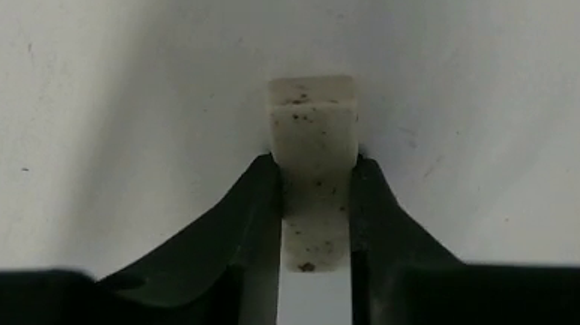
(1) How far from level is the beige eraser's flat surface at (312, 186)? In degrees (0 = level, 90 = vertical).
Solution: 3 deg
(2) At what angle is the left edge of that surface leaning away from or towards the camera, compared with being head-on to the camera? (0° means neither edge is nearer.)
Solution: 0 deg
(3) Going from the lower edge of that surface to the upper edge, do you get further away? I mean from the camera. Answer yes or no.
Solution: No
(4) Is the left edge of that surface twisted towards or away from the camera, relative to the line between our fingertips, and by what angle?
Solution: Towards the camera by 2 deg
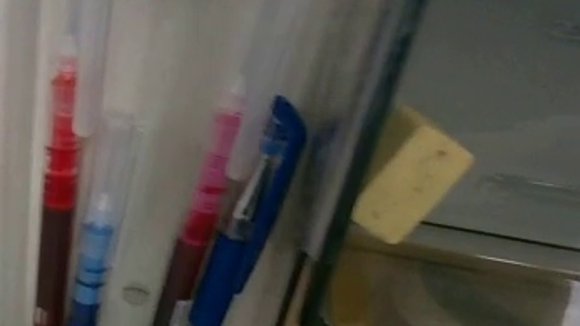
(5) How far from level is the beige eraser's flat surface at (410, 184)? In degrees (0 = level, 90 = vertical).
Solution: 6 deg
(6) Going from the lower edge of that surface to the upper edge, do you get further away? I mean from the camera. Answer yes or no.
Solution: No
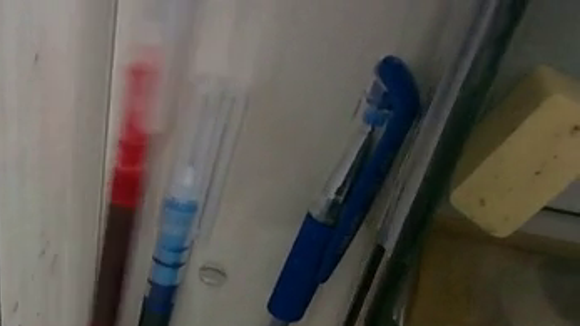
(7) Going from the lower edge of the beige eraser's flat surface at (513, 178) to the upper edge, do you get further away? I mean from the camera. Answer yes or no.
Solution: No
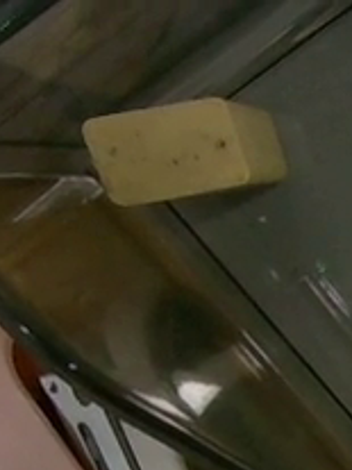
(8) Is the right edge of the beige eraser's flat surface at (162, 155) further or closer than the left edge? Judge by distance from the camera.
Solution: Closer
